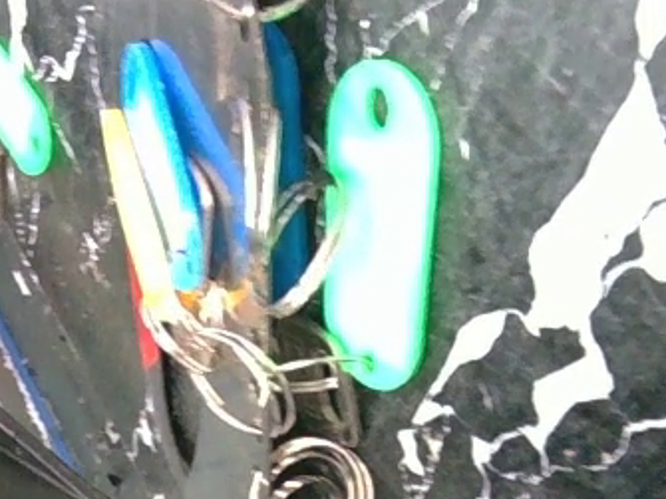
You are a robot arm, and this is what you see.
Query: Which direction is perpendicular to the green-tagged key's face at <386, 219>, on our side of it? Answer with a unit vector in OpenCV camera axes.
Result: x=-0.78, y=0.19, z=-0.59
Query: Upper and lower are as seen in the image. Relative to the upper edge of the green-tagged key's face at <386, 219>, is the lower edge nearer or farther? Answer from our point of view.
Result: farther
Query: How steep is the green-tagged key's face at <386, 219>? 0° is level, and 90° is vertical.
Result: 3°
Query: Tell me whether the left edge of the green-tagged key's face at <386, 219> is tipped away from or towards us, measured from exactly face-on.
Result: away
